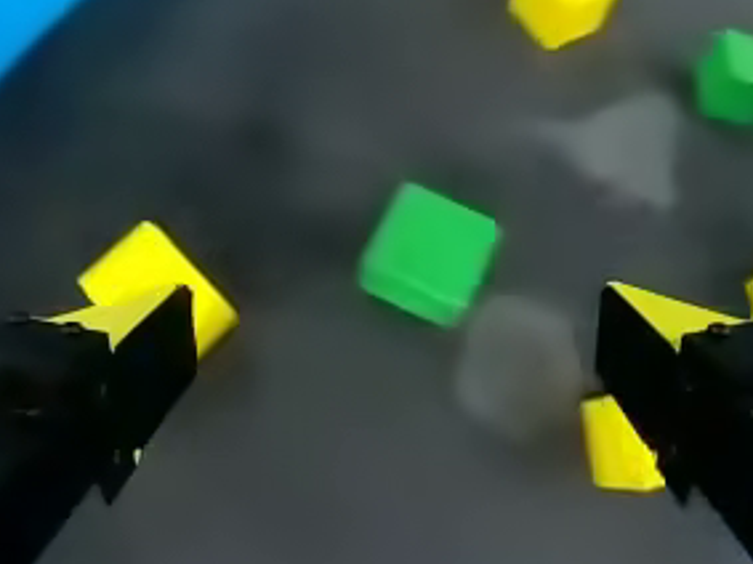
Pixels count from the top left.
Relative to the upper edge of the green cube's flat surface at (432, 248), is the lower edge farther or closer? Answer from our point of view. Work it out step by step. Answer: Normal (right, down, forward): [0.05, -0.22, -0.97]
Result: closer
